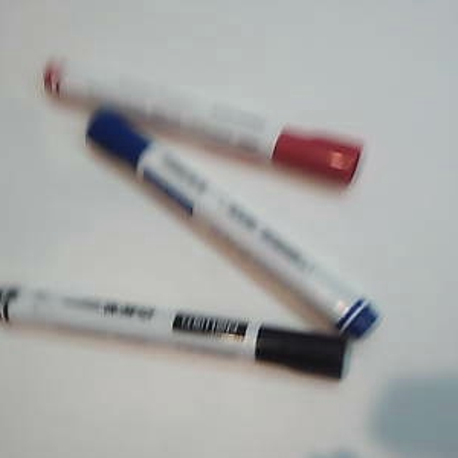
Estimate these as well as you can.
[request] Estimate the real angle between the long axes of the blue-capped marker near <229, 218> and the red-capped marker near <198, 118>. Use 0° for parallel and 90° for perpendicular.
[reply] 16 deg
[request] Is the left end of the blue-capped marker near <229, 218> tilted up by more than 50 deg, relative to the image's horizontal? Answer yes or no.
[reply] No
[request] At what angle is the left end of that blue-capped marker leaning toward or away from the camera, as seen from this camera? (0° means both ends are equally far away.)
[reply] 19 deg away
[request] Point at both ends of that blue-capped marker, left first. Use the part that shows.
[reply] <92, 116> and <373, 324>
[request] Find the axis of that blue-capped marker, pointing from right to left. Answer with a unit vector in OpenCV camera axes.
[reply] (-0.76, -0.58, 0.31)
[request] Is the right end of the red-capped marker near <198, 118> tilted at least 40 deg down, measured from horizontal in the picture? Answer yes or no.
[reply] No
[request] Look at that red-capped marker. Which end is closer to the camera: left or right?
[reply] Right
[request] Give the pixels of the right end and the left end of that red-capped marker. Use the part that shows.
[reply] <357, 166> and <43, 71>
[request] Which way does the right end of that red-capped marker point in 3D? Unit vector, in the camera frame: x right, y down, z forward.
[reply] (0.90, 0.33, -0.27)
